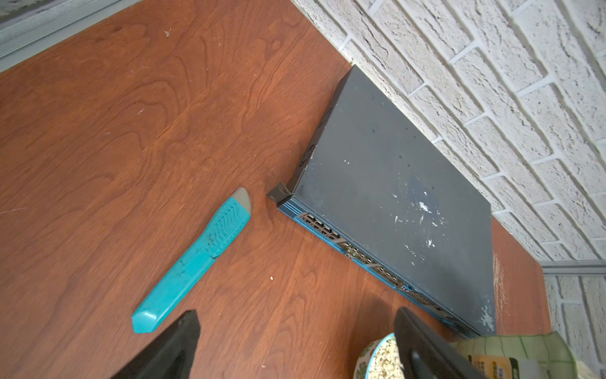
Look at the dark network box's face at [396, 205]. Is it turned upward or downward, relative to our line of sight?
upward

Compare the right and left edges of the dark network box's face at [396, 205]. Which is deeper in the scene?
the right edge

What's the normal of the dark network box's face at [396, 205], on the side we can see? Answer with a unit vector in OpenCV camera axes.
[0.47, -0.29, -0.83]

